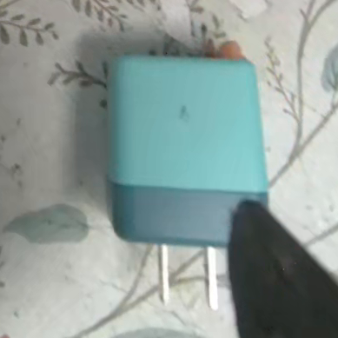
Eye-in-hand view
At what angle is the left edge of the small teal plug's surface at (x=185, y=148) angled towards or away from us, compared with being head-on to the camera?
Towards us by 10 degrees

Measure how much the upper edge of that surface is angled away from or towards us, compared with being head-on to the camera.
Towards us by 5 degrees

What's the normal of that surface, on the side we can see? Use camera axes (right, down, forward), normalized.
x=0.14, y=0.12, z=-0.98

